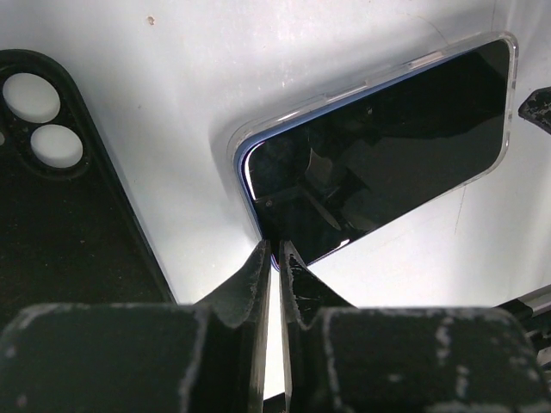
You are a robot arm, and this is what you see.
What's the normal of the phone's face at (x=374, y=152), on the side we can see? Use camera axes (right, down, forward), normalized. [0.34, 0.44, -0.83]
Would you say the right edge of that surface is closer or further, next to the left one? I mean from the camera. further
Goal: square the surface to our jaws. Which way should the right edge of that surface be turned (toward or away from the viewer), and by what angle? turn it toward the viewer by 20 deg
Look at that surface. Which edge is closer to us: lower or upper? upper
